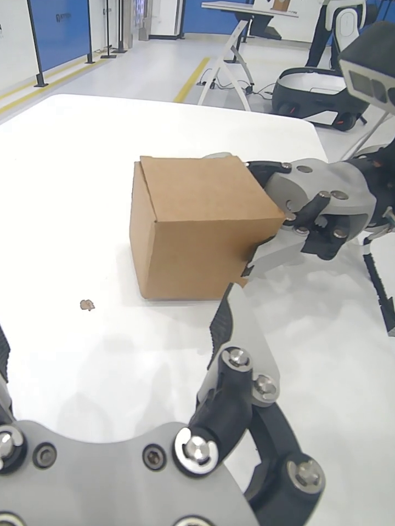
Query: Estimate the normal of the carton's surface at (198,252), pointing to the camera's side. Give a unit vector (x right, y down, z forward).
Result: (0.24, 0.73, -0.64)
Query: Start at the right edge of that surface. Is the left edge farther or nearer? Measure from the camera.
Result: nearer
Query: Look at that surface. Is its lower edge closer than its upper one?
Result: no
